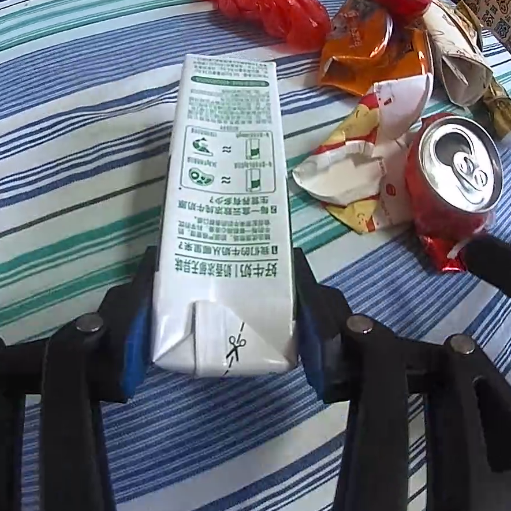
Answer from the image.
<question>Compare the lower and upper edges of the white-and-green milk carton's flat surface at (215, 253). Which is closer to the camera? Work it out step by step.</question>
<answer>Normal (right, down, forward): x=0.02, y=-0.28, z=-0.96
Result: The lower edge.</answer>
